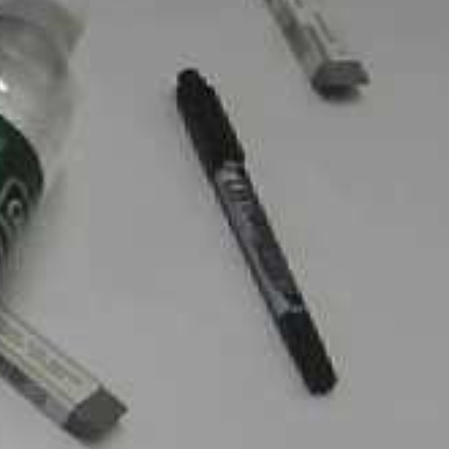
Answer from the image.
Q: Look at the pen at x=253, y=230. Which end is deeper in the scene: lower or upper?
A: Upper.
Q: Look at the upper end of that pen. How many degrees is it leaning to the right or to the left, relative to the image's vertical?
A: Left by 24°.
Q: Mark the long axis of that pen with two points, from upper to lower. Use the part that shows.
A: x=184, y=70 and x=325, y=393
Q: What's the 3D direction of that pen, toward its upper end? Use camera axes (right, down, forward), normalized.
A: [-0.31, -0.76, 0.57]
